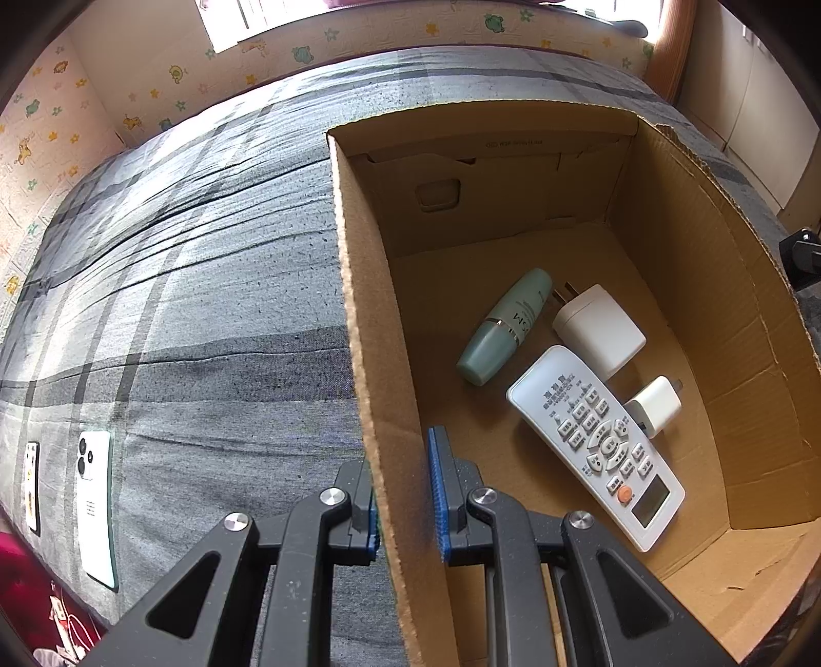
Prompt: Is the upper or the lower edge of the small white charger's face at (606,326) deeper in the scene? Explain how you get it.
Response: Normal (right, down, forward): (-0.16, -0.46, -0.87)
Result: Upper.

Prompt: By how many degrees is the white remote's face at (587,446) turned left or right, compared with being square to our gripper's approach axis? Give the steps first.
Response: Normal (right, down, forward): (-0.06, -0.39, -0.92)
Fingers: (-0.03, -0.20, 0.98)
Result: 7 degrees left.

